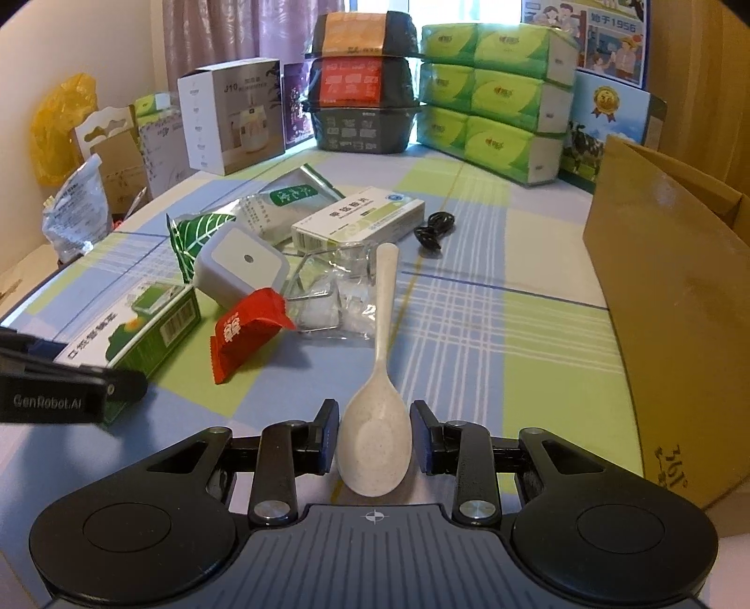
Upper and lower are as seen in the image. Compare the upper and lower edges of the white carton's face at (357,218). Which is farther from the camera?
upper
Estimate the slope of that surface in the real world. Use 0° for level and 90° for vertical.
0 deg
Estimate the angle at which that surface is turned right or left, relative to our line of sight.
4 deg left
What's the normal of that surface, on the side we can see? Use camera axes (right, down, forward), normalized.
(0.00, -0.76, -0.64)
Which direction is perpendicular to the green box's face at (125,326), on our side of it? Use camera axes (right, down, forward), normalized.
(0.06, -0.81, -0.58)
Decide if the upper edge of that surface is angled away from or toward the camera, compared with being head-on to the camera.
away
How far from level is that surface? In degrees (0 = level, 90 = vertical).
5 deg
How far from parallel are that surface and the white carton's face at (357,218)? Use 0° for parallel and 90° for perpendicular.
5 deg
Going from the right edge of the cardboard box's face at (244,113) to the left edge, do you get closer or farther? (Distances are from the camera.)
closer
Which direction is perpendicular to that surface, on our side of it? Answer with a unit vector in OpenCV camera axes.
(0.79, 0.40, -0.45)
